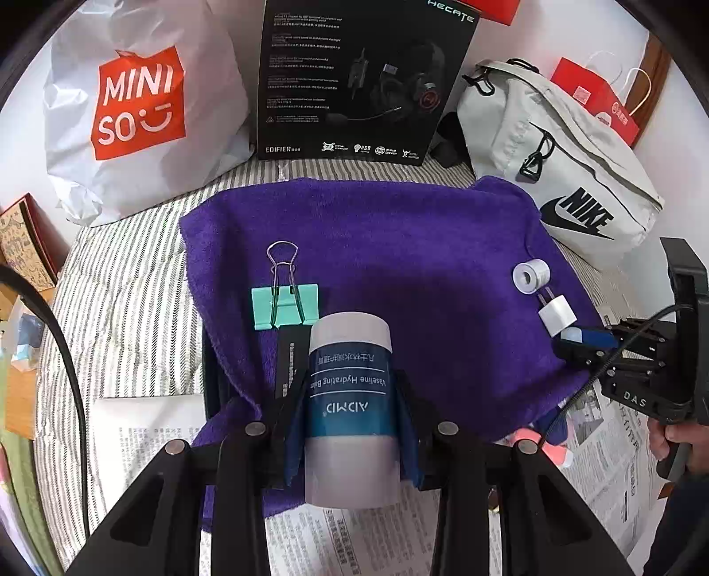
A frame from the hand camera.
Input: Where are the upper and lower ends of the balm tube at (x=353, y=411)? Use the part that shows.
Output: (x=354, y=312) and (x=352, y=508)
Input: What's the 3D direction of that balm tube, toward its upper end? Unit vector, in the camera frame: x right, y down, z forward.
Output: x=0.01, y=-0.85, z=0.53
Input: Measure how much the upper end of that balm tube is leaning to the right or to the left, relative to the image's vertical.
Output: right by 1°
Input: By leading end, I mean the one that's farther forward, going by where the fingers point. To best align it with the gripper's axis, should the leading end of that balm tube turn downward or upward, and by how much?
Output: turn it down by 47°
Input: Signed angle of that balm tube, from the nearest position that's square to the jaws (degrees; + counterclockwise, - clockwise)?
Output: -1
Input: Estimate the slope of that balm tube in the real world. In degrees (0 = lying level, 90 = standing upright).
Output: 1°
